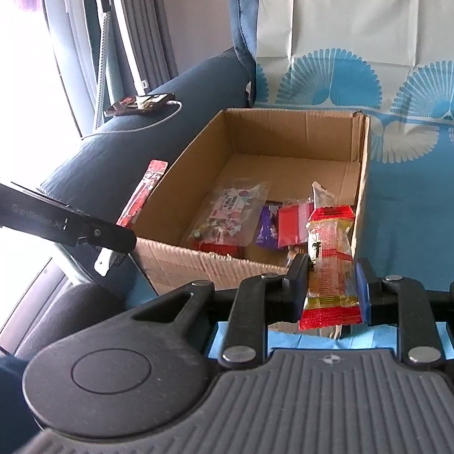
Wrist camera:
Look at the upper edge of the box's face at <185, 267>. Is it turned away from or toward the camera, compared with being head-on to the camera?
Toward
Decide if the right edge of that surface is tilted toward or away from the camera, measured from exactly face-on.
Toward
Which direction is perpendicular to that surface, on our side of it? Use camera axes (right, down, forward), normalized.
x=-0.40, y=0.66, z=-0.64
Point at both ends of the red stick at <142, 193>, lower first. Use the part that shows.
<122, 227> and <163, 159>
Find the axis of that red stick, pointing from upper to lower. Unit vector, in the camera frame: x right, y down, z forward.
x=-0.41, y=0.85, z=-0.33
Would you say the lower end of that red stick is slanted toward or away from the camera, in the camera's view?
Toward
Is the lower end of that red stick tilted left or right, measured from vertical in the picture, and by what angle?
Left by 31 degrees
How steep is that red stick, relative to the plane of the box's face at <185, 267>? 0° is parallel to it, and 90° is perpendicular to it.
69 degrees
